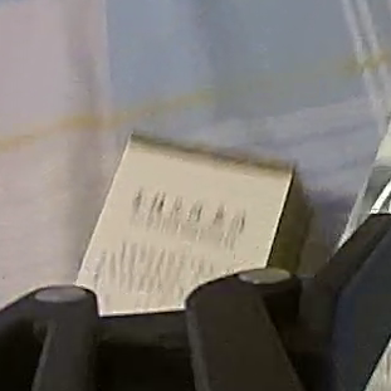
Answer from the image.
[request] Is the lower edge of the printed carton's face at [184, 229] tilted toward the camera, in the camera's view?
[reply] yes
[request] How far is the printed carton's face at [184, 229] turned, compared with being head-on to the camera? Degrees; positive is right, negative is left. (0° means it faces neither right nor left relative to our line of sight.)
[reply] -17
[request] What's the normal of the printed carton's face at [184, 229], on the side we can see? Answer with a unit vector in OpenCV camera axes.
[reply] (-0.25, -0.45, -0.86)
